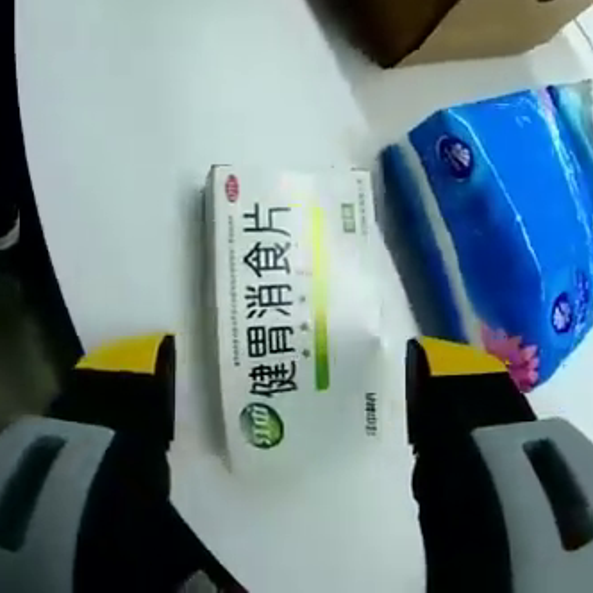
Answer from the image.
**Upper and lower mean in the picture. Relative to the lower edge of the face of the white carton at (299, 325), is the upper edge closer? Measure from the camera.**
Yep.

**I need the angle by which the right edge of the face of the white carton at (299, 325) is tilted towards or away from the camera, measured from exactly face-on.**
Away by 18 degrees.

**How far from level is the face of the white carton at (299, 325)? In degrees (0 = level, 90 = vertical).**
4 degrees.

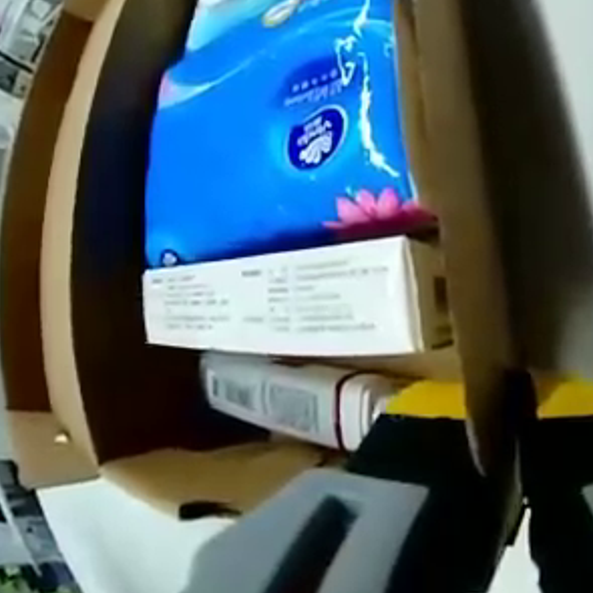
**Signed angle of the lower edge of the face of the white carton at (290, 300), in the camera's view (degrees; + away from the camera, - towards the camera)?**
0

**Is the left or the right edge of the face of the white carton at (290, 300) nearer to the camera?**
Right.

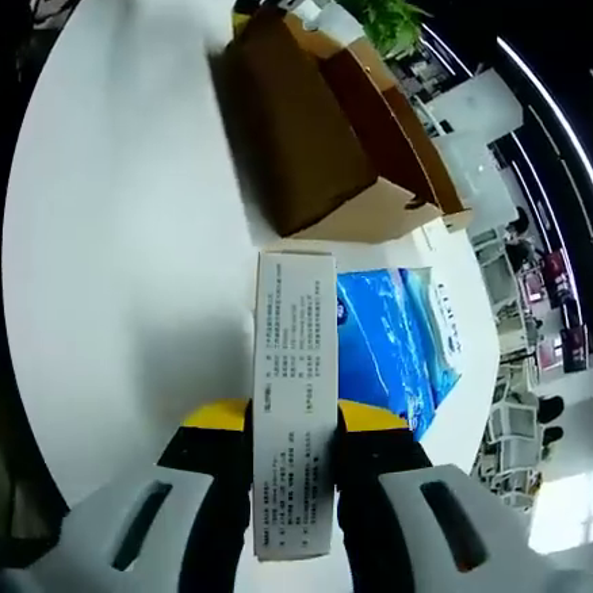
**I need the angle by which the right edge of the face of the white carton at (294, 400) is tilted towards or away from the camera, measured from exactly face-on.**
Away by 5 degrees.

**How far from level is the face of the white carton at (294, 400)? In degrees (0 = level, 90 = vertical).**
37 degrees.

